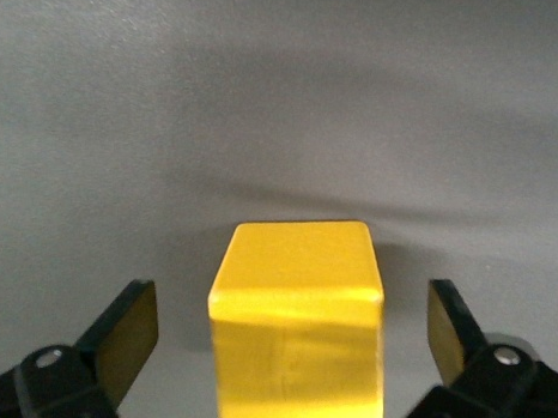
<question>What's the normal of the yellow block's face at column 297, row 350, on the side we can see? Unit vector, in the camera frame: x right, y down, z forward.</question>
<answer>x=-0.03, y=0.32, z=-0.95</answer>
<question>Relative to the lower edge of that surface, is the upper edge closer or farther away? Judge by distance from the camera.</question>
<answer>Closer</answer>
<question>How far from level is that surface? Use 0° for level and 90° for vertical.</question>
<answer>3°</answer>
